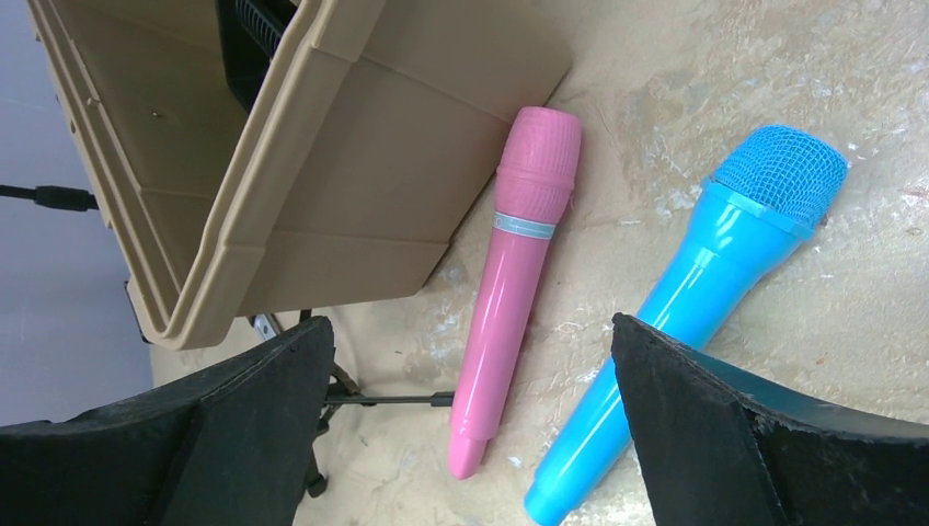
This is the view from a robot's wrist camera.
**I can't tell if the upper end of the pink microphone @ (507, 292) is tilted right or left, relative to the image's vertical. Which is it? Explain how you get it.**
Ends: upper (554, 110); lower (458, 478)
Result: Right

